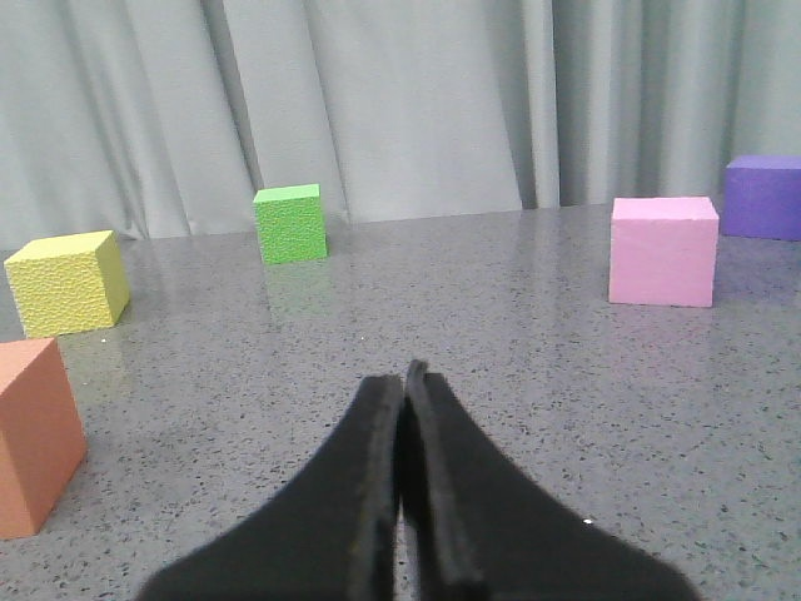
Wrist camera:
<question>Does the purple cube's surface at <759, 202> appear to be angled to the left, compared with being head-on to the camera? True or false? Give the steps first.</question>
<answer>Normal (right, down, forward): (-0.60, 0.33, -0.73)
Result: True.</answer>
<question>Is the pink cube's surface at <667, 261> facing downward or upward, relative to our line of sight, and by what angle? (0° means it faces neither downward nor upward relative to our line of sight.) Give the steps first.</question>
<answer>Normal (right, down, forward): (-0.34, 0.38, -0.86)
Result: Down by 19 deg.</answer>
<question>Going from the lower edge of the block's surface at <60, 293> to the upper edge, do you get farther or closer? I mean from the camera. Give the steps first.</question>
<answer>Normal (right, down, forward): (0.25, 0.34, -0.90)
Result: Closer.</answer>
